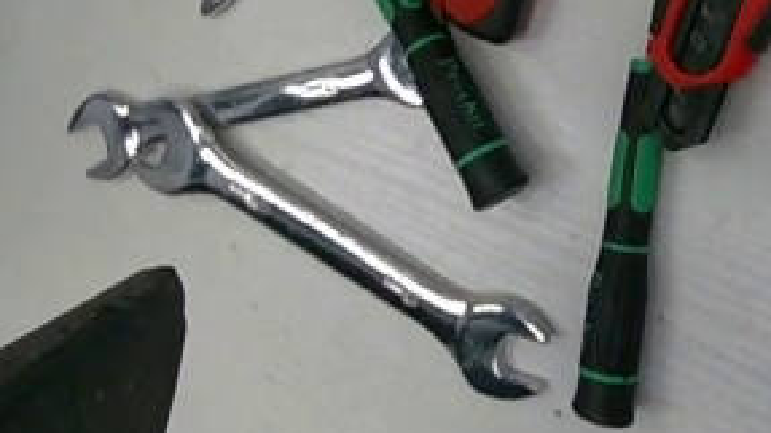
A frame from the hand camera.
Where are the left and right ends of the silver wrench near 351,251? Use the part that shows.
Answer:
144,125 and 552,374
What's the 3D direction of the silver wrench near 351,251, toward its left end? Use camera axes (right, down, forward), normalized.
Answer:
(-0.79, -0.47, 0.38)
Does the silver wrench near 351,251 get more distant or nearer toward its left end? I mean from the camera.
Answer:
more distant
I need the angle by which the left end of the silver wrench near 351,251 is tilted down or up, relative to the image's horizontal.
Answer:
31 deg up
